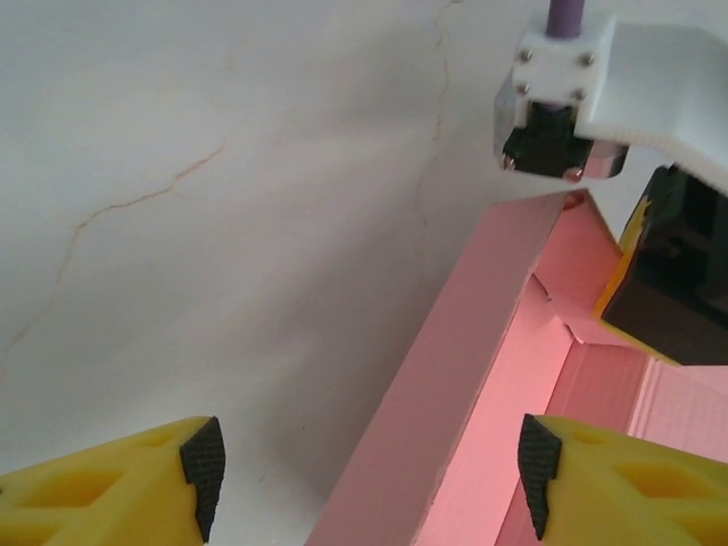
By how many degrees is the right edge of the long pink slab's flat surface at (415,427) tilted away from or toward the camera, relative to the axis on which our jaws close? 35° toward the camera
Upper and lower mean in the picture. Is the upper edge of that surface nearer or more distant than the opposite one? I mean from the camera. more distant
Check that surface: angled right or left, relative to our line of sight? left
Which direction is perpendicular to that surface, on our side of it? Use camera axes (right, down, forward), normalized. [-0.59, -0.59, -0.54]
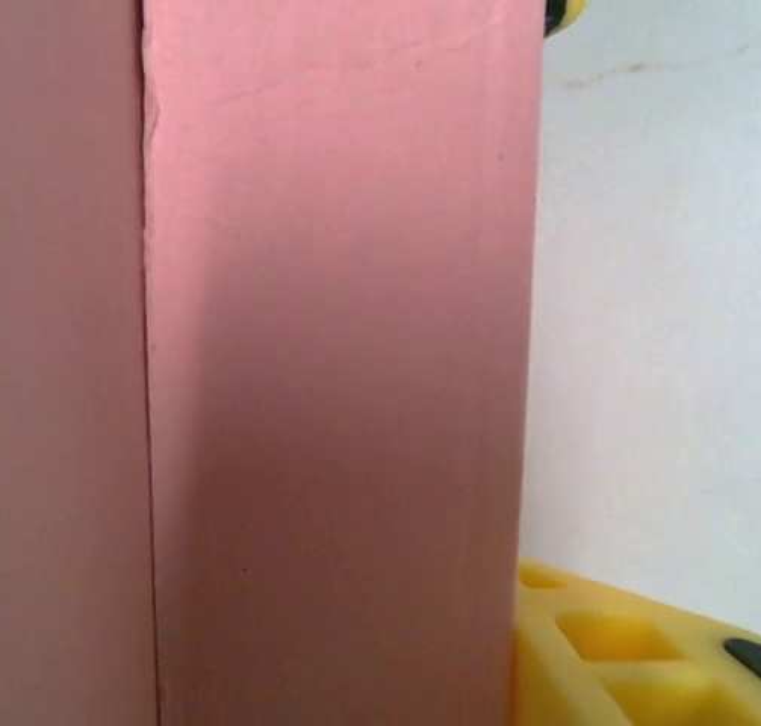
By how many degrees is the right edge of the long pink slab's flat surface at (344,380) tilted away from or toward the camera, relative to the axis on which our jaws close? 1° away from the camera
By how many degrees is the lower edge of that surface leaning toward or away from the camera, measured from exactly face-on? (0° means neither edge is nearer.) 7° away from the camera
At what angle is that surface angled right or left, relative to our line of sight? 2° right
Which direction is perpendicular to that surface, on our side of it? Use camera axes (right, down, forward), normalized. [0.10, 0.09, -0.99]
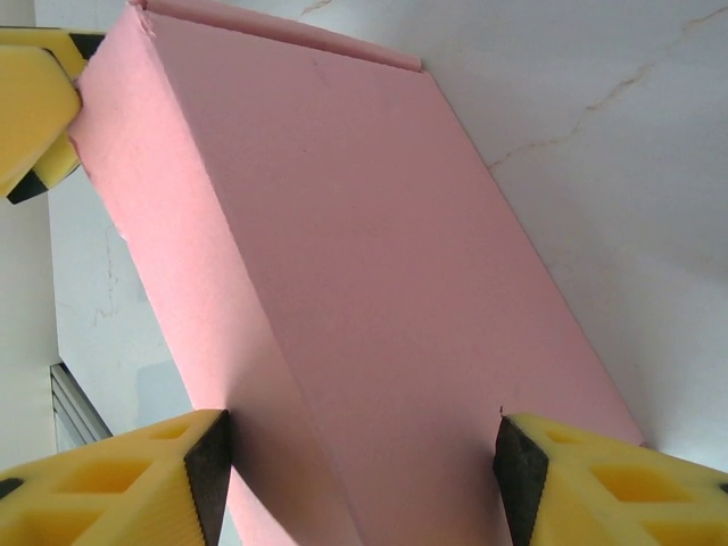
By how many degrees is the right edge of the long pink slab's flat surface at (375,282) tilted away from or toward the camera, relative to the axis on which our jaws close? 35° away from the camera
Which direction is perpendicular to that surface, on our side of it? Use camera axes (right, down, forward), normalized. [0.58, -0.43, -0.69]
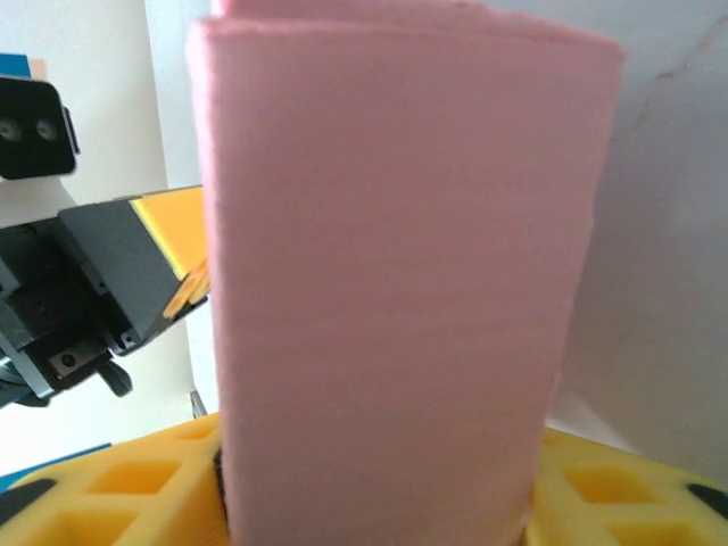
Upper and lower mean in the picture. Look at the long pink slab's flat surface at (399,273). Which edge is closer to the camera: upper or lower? the upper edge
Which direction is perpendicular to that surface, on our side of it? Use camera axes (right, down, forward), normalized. [0.17, 0.29, -0.94]
